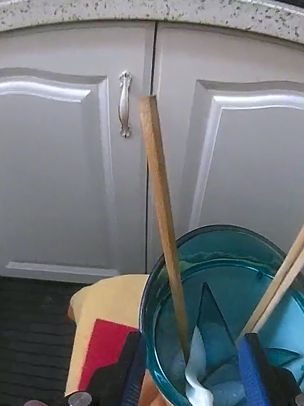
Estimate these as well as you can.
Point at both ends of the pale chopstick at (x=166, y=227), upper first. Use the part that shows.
(x=147, y=96) and (x=187, y=360)
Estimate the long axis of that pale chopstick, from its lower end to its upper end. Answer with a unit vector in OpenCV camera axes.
[-0.16, -0.92, -0.37]
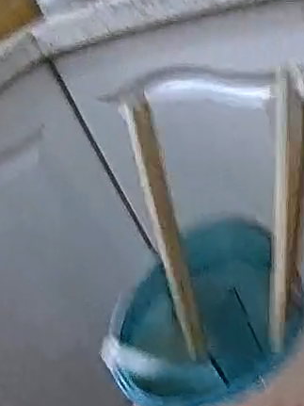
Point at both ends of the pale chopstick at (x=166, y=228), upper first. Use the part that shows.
(x=135, y=97) and (x=199, y=360)
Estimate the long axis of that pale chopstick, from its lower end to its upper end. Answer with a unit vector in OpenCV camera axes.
[-0.24, -0.97, -0.06]
